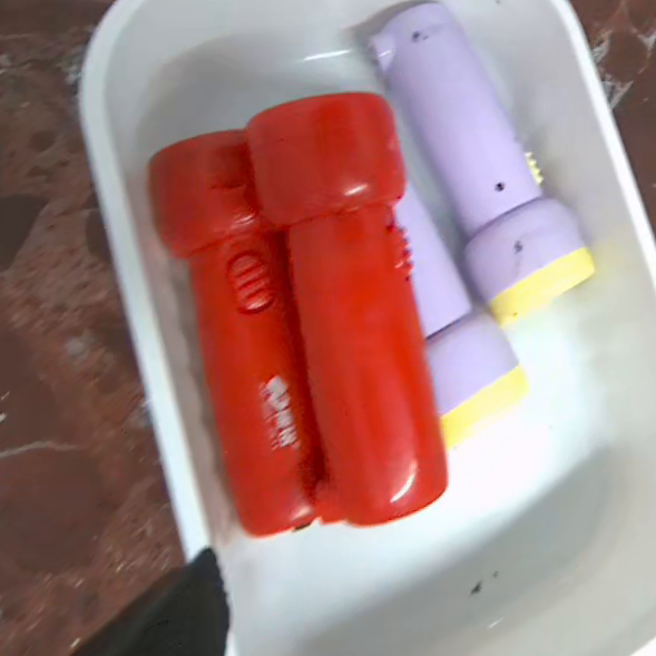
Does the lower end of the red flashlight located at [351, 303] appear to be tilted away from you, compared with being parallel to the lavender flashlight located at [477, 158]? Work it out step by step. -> Ends: lower [394, 519]; upper [311, 97]
Axis, upper to lower (right, down, forward): [0.22, 0.97, 0.09]
Other ends: lower [549, 301]; upper [402, 11]
Other axis, upper to lower: [0.43, 0.89, -0.17]
Result: yes
